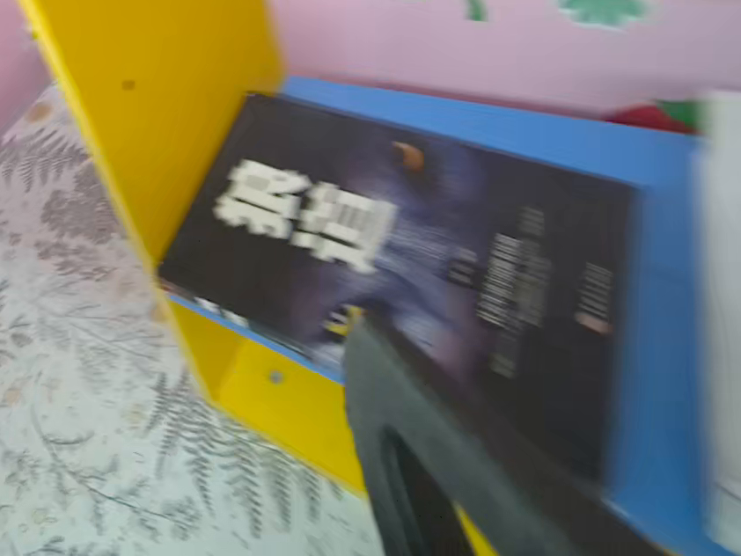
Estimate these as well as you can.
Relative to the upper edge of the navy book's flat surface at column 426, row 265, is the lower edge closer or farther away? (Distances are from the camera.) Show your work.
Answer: Normal (right, down, forward): [-0.06, -0.54, -0.84]
Result: Closer
